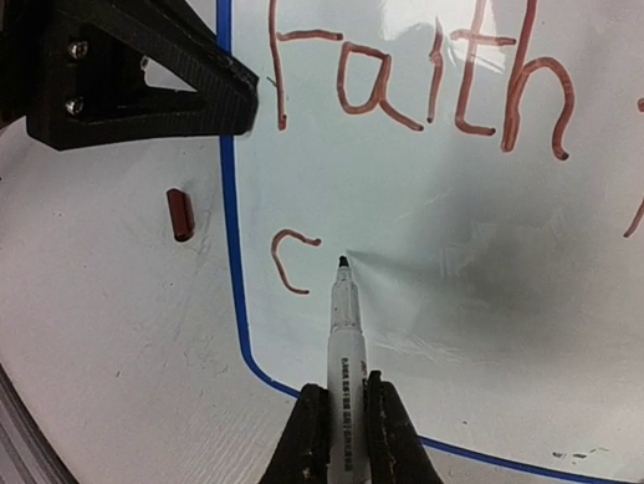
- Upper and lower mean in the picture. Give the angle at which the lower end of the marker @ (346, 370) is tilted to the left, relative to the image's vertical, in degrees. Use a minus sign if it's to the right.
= -1
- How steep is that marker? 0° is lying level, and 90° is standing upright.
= 32 degrees.
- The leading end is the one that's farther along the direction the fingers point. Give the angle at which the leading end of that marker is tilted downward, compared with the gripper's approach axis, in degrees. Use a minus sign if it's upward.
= 2
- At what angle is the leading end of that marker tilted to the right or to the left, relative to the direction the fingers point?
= 1 degree left.
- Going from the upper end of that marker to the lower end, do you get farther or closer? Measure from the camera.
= Closer.
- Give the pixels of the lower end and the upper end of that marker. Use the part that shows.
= (349, 483) and (343, 256)
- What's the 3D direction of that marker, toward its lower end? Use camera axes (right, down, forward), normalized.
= (-0.03, 0.52, -0.85)
